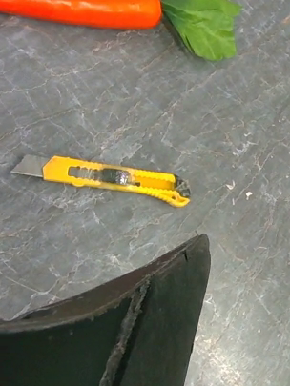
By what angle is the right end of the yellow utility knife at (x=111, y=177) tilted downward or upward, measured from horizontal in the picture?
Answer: downward by 9°
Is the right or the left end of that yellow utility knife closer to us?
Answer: the left end
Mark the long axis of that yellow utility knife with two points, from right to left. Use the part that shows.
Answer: (x=191, y=190) and (x=13, y=162)
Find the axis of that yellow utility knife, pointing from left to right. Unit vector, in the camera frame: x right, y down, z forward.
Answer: [0.96, 0.15, 0.22]
